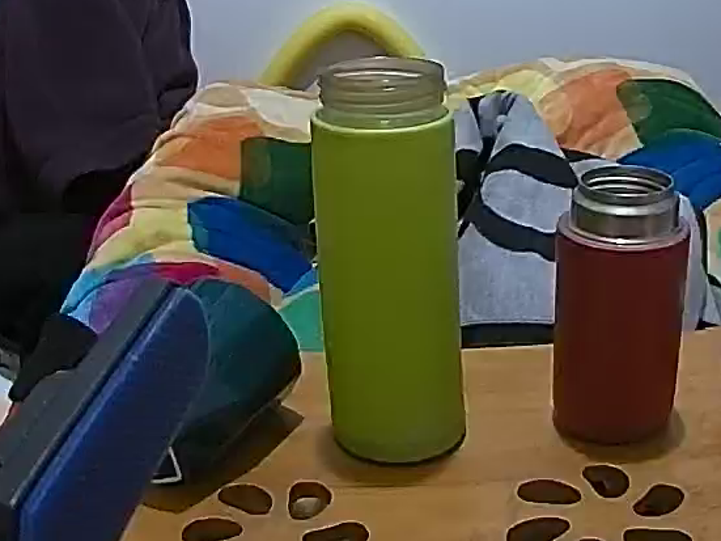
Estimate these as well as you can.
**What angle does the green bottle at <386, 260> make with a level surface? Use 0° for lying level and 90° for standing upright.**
88 deg

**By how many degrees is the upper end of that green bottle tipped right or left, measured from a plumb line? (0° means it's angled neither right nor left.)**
left by 2 deg

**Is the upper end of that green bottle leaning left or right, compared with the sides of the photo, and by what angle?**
left by 5 deg

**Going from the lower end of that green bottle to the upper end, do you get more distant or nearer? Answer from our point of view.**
nearer

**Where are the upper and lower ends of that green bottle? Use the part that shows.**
<373, 57> and <406, 462>

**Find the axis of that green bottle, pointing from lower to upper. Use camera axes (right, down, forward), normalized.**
(-0.07, -0.92, -0.39)

